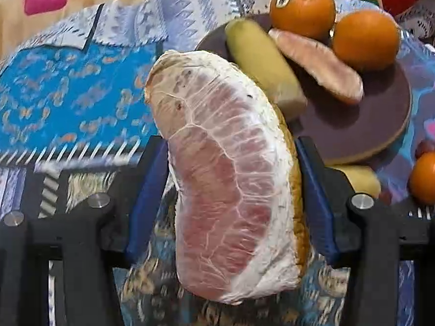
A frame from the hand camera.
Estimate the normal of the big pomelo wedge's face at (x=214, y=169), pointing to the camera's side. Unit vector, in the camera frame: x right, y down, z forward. [-0.48, -0.08, -0.87]
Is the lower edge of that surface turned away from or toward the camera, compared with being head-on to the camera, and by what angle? Toward by 4 degrees
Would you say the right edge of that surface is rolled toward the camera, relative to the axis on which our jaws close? Yes
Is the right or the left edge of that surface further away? Left
